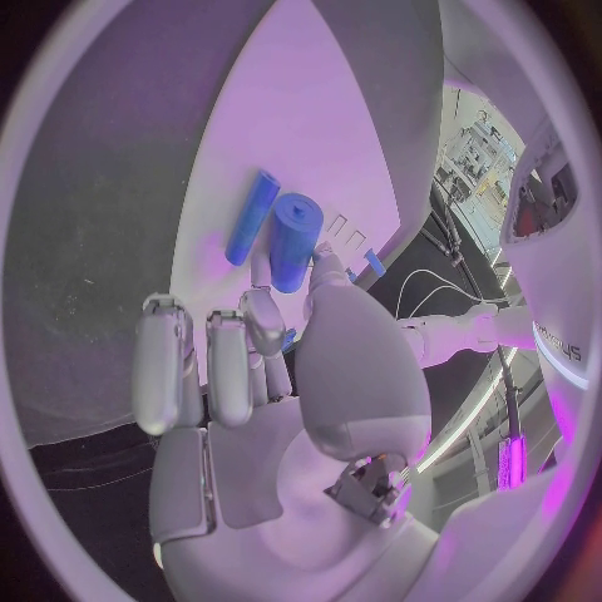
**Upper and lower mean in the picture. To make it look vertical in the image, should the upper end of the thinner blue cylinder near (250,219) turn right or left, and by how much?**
Turn it 24 deg left

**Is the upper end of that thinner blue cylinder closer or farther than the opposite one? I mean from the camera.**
Closer

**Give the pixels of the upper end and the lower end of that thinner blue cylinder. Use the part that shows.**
(270,175) and (231,263)

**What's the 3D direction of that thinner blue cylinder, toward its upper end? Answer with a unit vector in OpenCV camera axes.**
(0.58, -0.63, -0.52)

